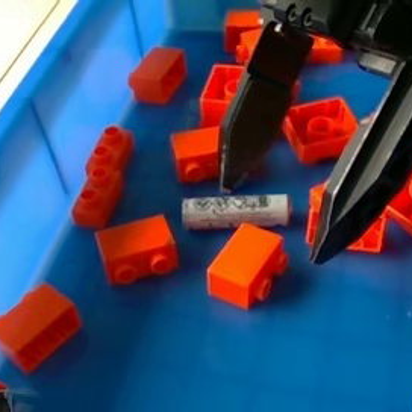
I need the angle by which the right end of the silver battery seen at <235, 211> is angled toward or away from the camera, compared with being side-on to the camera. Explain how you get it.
Ends: right <290, 207>; left <182, 215>
Axis, left to right (right, down, forward): [0.99, -0.07, -0.11]
Result: 4° toward
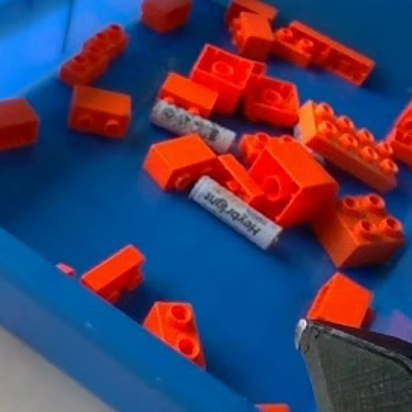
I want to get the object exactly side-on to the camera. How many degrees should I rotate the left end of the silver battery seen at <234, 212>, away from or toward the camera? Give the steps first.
Ends: left <195, 184>; right <275, 241>
Axis, right to left (right, down, forward): [-0.80, -0.59, 0.13]
Result: Turn it 5° toward the camera
